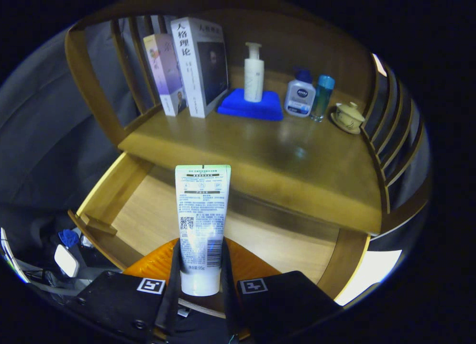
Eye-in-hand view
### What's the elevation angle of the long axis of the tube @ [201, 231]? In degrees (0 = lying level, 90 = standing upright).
33°.

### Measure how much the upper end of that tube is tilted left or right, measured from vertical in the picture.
2° right.

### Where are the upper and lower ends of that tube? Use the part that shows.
[203, 164] and [200, 296]

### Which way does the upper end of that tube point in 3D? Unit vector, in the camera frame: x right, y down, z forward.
(0.03, -1.00, 0.03)

